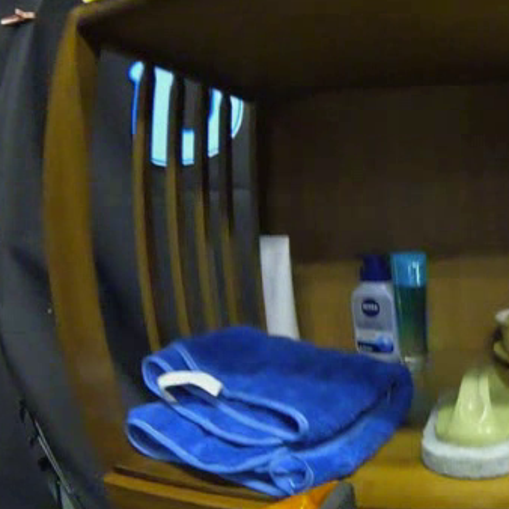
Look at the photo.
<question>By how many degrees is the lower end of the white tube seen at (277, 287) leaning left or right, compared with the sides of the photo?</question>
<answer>6 deg right.</answer>
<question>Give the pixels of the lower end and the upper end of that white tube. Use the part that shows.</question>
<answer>(284, 340) and (273, 234)</answer>
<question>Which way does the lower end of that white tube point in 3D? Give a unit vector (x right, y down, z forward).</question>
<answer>[0.08, 1.00, 0.04]</answer>
